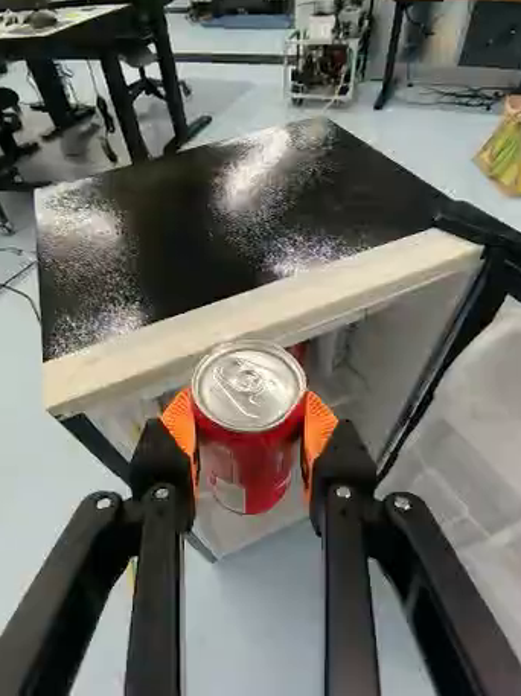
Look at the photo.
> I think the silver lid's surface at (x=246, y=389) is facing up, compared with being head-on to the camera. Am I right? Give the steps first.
Normal (right, down, forward): x=0.01, y=-0.59, z=-0.81
Result: yes
